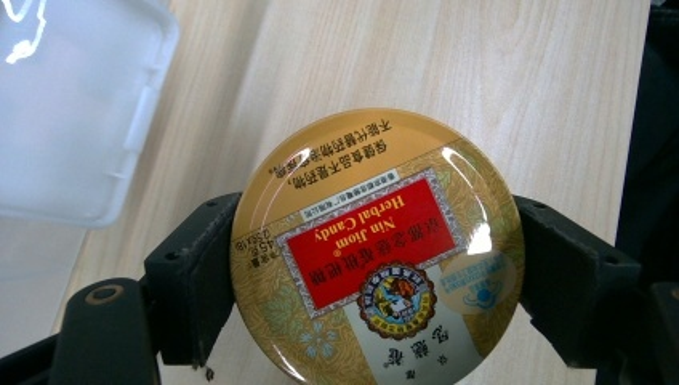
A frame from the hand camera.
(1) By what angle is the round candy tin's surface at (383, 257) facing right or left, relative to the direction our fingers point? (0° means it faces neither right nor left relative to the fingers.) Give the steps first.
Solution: Normal (right, down, forward): [0.02, -0.04, -1.00]
Fingers: [0.00, -0.32, 0.95]
Result: Right by 1°.
